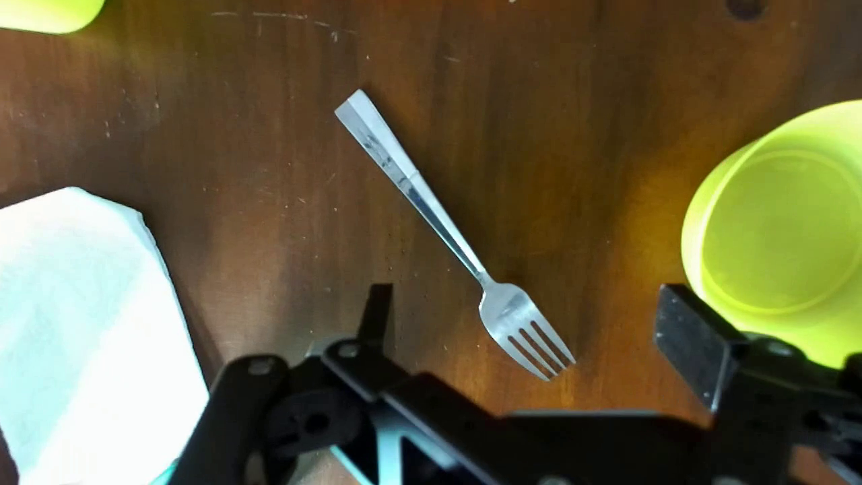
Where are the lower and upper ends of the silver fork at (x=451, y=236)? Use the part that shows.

(x=555, y=375) and (x=347, y=98)

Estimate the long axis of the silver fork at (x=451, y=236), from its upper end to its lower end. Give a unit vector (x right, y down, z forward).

[0.60, 0.80, 0.07]

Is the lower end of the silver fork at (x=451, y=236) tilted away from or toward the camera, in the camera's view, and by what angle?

6 degrees away

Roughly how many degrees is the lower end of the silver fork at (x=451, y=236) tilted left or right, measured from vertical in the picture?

37 degrees right

